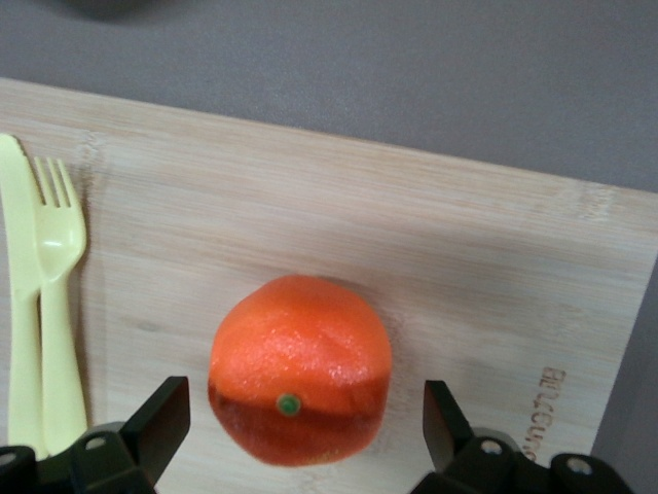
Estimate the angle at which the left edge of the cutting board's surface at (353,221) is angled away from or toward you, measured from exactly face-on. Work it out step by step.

Normal (right, down, forward): [-0.11, 0.14, -0.98]
Result: 3 degrees away

